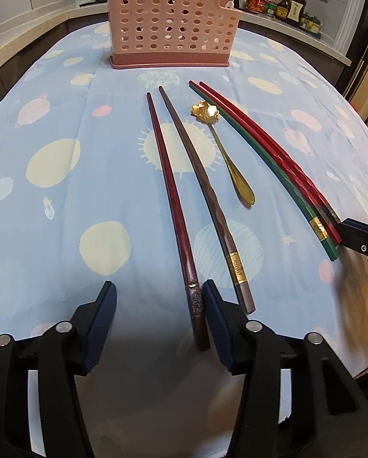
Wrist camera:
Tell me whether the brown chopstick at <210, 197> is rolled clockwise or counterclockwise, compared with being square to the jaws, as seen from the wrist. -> CCW.
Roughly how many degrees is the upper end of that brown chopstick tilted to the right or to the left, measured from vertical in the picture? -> Left by 22 deg.
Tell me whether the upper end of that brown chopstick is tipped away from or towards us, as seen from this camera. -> Away.
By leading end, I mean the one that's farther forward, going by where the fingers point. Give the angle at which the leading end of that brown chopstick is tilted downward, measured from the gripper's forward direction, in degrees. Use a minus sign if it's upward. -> -51
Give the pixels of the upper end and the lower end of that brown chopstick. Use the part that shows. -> <159, 86> and <249, 313>
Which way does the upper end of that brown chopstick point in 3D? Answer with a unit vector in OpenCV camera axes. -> [-0.27, -0.89, 0.36]
